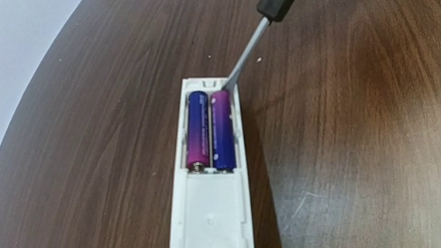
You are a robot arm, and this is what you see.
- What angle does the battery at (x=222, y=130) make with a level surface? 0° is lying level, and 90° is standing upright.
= 5°.
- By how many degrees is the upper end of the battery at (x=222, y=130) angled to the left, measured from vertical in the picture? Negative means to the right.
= 3
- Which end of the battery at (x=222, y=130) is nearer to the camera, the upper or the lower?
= The lower end.
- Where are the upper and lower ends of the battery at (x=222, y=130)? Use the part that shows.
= (x=220, y=90) and (x=224, y=171)
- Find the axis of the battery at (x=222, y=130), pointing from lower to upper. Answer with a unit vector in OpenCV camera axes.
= (-0.04, -0.79, 0.61)
